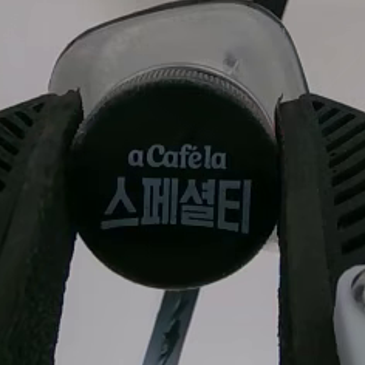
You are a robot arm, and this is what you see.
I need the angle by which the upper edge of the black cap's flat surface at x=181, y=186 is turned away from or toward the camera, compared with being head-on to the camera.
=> Toward by 15 degrees
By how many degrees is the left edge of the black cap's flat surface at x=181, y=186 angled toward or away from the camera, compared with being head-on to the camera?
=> Away by 6 degrees
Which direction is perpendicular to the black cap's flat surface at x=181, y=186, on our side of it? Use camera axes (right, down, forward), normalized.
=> x=-0.10, y=0.25, z=-0.96
